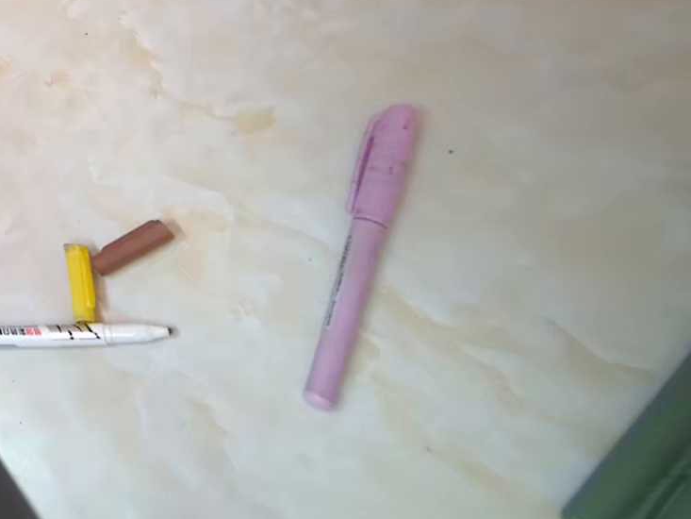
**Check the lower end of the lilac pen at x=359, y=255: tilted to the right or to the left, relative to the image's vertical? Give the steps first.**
Ends: lower x=318, y=408; upper x=399, y=103
Result: left

